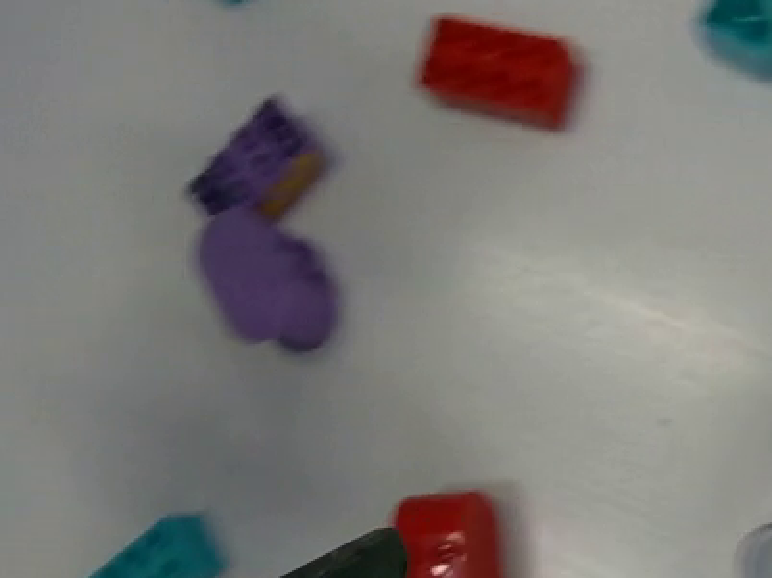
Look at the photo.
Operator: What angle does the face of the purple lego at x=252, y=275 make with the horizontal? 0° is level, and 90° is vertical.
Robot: 0°
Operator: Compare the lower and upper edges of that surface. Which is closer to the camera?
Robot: lower
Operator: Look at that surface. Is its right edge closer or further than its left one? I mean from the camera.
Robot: closer
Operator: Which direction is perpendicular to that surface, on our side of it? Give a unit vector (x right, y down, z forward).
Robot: x=-0.51, y=-0.20, z=-0.84
